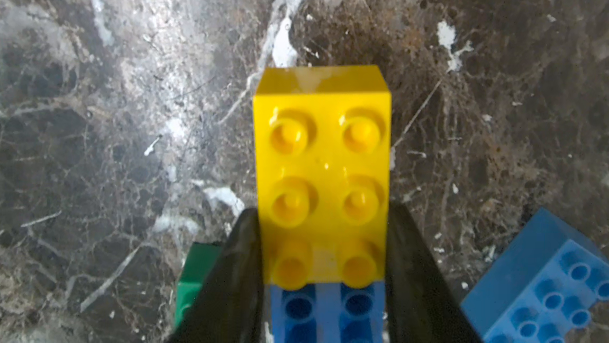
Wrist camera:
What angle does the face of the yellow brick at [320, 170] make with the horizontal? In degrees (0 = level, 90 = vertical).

5 degrees

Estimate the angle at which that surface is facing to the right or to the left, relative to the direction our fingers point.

right by 3 degrees

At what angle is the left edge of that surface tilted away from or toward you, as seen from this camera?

toward by 3 degrees

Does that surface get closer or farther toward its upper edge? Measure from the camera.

closer

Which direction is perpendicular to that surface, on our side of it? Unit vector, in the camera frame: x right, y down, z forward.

[0.00, 0.49, -0.87]

